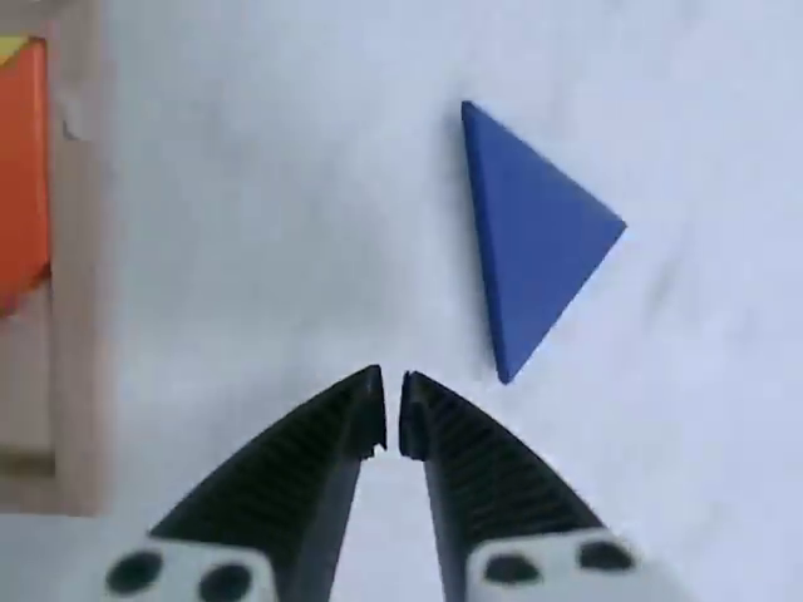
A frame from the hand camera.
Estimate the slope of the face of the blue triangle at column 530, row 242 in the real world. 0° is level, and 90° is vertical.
1°.
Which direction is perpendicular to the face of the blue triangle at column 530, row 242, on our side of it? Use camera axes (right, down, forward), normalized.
x=0.01, y=0.20, z=-0.98
